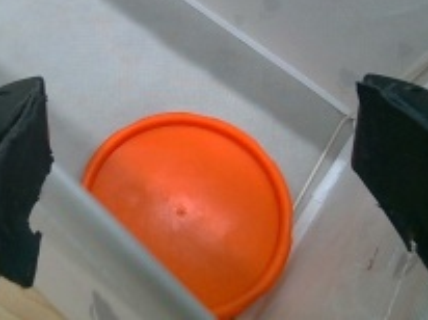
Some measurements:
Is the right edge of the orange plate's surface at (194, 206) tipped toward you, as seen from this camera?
Nope.
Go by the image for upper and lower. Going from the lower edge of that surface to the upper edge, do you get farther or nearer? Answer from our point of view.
Farther.
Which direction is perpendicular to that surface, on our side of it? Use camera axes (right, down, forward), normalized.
(0.22, -0.38, -0.90)
